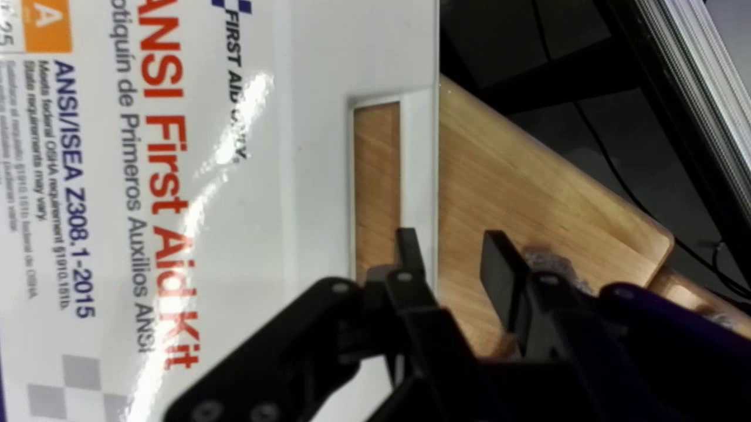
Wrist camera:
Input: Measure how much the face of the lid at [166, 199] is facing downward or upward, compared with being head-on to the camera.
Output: Down by 6°.
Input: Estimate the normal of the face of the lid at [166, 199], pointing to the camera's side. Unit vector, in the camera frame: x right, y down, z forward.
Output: [0.08, 0.12, -0.99]
